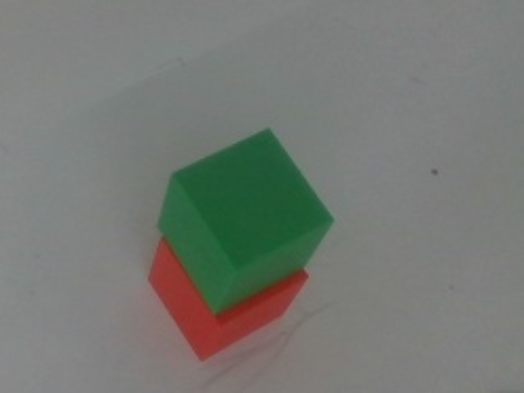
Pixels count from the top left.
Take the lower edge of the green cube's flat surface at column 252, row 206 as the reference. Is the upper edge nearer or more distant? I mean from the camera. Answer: More distant.
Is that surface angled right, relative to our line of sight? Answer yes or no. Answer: Yes.
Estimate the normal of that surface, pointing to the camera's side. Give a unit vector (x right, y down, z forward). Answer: [0.23, -0.42, -0.88]
